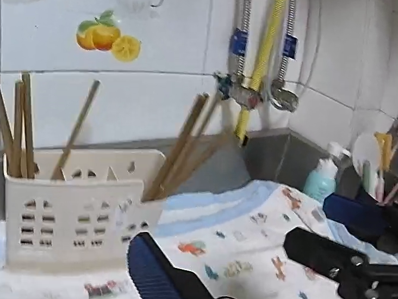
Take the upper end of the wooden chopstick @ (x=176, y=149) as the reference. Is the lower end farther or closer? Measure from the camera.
Farther.
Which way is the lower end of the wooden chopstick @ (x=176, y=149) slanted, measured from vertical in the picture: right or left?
Left.
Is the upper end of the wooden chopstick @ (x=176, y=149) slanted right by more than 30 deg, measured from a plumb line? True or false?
False.
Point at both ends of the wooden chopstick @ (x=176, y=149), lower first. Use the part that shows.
(x=145, y=203) and (x=204, y=93)
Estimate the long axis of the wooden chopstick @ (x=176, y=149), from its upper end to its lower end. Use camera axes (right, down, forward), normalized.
x=-0.46, y=0.78, z=0.43
